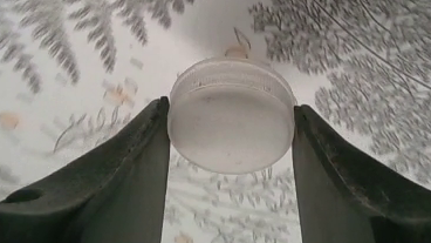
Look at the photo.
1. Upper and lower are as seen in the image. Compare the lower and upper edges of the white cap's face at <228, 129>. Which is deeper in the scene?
the lower edge
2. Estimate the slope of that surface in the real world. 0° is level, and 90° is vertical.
9 deg
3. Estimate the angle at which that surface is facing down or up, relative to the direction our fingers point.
18 deg up
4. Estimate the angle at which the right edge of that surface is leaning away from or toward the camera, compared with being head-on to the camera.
0 deg
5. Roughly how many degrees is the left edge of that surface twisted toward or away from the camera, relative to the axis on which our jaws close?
1 deg toward the camera
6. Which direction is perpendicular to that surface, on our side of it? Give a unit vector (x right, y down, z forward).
x=-0.02, y=0.65, z=-0.76
